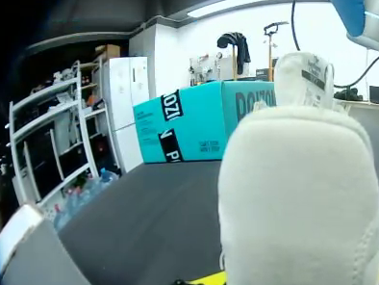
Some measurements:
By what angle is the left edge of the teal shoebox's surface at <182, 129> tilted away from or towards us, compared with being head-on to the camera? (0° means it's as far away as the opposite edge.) Away from us by 40 degrees.
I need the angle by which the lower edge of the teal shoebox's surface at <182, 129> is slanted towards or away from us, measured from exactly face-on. Away from us by 18 degrees.
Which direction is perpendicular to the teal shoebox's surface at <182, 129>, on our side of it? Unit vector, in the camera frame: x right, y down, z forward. [-0.59, 0.30, -0.75]
